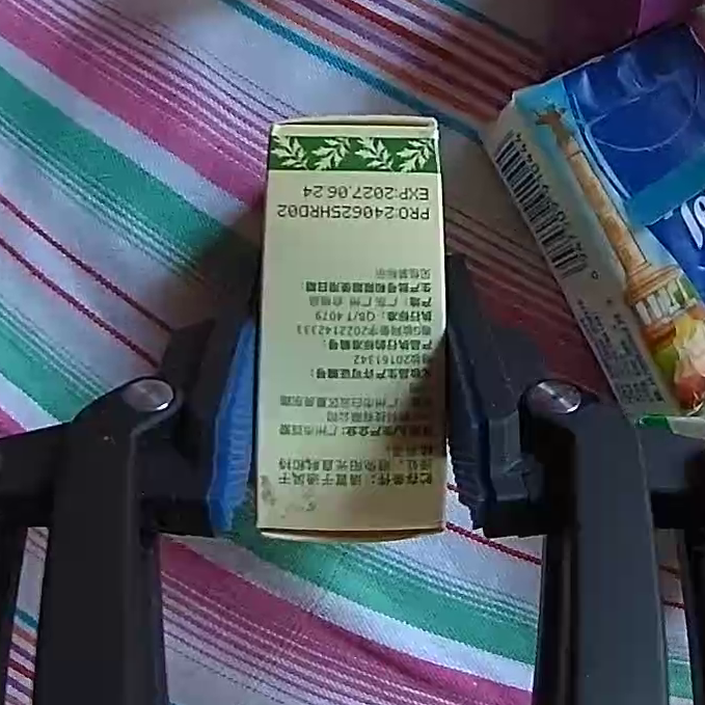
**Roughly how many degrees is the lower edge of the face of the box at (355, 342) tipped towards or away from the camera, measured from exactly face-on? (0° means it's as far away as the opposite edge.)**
4° towards.

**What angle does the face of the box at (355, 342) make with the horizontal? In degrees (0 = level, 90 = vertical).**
3°.

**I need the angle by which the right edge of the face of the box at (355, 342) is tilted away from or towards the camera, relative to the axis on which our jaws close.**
1° towards.

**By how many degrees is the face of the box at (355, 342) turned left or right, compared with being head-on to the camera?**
0°.

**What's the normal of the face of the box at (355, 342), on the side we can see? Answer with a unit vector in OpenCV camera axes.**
[-0.01, -0.05, -1.00]

